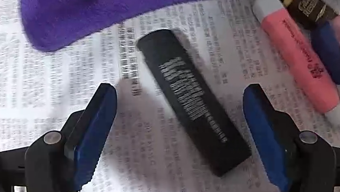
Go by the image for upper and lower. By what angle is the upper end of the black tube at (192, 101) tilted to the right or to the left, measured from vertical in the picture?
Left by 31 degrees
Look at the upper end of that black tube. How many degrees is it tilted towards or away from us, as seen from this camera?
Away by 7 degrees
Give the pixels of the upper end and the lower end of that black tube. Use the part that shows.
(151, 31) and (234, 168)
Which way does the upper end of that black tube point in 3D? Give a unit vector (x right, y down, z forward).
(-0.49, -0.86, 0.17)
